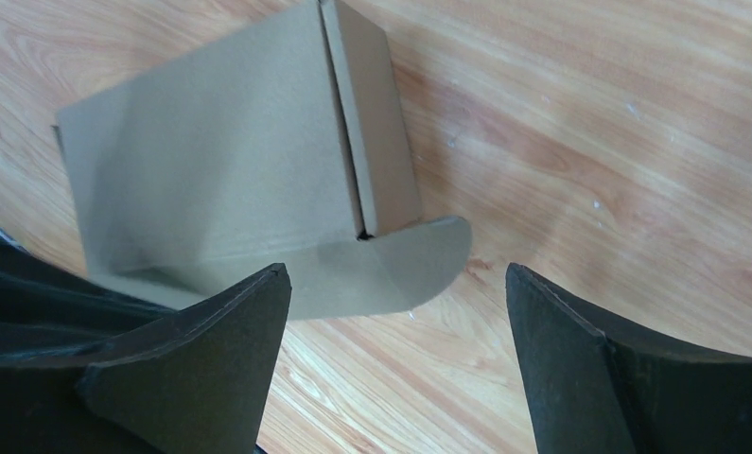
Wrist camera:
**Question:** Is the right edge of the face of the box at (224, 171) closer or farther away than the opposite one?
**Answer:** Closer.

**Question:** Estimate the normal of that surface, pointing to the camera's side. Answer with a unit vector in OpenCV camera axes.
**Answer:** x=-0.44, y=0.13, z=-0.89

